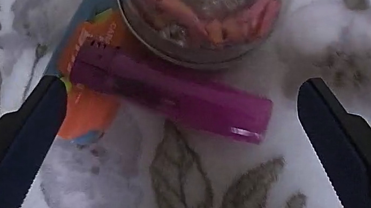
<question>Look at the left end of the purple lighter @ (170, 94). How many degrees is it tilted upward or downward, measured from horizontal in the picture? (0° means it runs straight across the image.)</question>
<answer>upward by 20°</answer>
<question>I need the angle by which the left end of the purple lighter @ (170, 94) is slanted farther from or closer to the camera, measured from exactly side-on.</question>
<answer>closer to the camera by 1°</answer>
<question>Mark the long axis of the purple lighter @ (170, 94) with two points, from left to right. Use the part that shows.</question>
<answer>(76, 56) and (267, 124)</answer>
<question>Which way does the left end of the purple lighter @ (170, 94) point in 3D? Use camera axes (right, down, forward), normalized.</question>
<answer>x=-0.94, y=-0.33, z=-0.06</answer>
